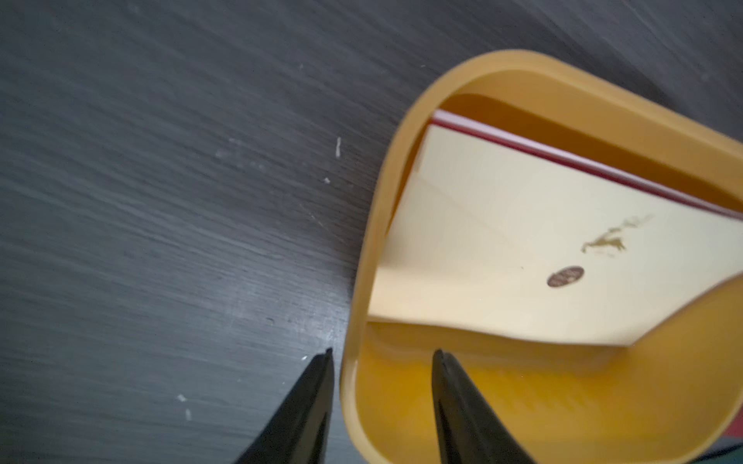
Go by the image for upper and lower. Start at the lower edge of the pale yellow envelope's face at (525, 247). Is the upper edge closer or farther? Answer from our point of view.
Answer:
closer
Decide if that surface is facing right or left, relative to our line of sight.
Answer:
right
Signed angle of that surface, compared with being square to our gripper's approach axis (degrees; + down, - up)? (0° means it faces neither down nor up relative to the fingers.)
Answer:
1
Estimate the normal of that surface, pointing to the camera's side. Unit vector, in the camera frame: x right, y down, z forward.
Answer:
[0.13, 0.49, -0.86]
